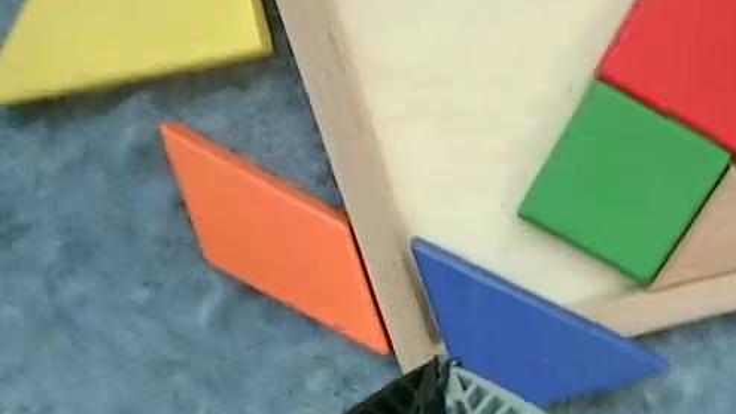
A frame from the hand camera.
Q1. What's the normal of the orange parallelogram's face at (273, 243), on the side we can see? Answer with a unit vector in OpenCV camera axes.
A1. (-0.19, 0.14, -0.97)

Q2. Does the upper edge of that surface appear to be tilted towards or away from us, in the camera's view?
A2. towards us

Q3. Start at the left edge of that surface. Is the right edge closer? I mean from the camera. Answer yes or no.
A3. yes

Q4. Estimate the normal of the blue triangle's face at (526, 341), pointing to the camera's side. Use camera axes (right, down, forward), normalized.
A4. (-0.21, 0.13, -0.97)

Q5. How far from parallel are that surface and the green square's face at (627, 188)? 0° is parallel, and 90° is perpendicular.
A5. 0°

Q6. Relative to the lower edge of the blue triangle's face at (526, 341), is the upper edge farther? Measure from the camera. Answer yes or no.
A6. no

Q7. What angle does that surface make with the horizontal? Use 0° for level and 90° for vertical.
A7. 2°

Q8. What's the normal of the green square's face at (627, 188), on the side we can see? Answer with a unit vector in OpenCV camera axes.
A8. (-0.21, 0.13, -0.97)

